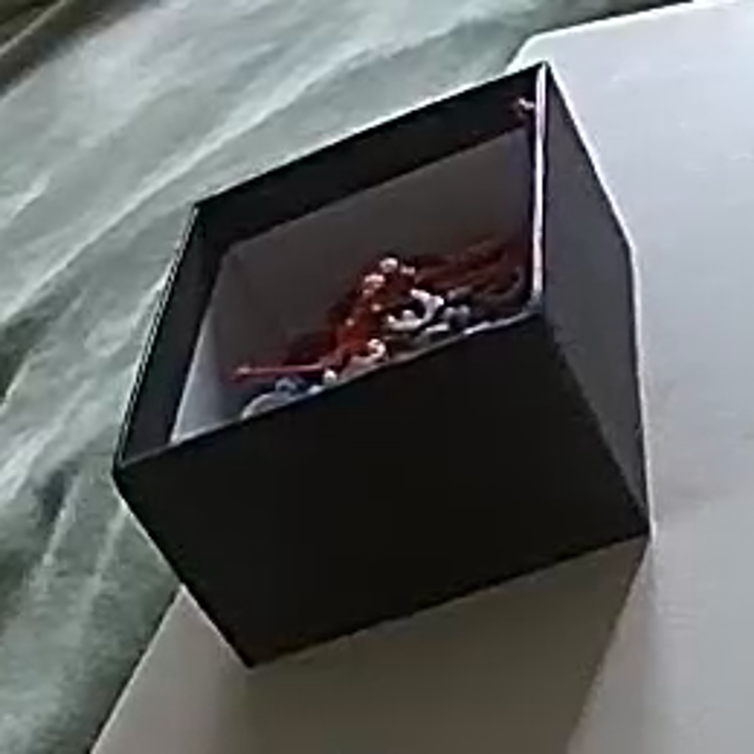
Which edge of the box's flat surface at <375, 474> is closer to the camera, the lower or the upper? The upper edge
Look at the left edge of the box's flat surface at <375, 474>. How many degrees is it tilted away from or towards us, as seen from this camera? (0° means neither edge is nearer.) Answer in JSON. {"direction": "away", "degrees": 6}
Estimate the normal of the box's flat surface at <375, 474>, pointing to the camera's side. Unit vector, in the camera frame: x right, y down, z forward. [-0.09, 0.55, -0.83]
